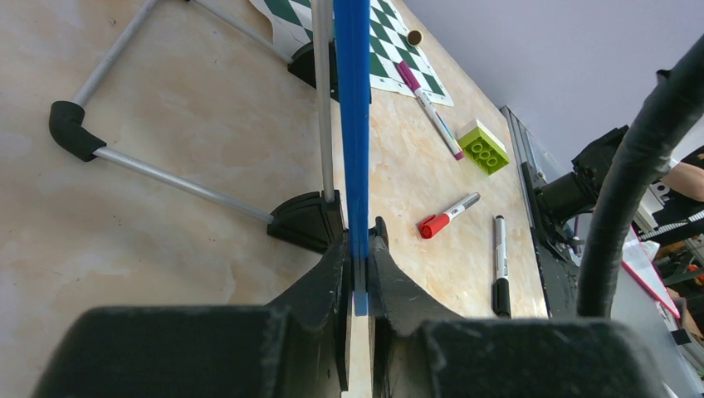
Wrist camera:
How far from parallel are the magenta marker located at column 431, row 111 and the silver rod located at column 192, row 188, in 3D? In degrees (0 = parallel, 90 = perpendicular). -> 51 degrees
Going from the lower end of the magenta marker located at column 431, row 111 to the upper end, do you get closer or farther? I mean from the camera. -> farther
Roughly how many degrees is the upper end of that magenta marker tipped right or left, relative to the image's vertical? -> left by 33 degrees
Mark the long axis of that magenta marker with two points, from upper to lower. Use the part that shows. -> column 399, row 63 and column 461, row 158
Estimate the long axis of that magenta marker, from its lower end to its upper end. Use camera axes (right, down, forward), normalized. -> [-0.50, -0.85, 0.16]
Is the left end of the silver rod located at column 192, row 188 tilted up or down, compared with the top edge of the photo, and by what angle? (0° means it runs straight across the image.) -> up by 21 degrees
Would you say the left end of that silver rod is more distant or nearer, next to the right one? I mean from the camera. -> nearer
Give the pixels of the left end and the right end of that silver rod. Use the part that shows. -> column 94, row 149 and column 273, row 219
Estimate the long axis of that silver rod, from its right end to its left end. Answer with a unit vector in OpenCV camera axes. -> [-0.77, -0.38, -0.51]
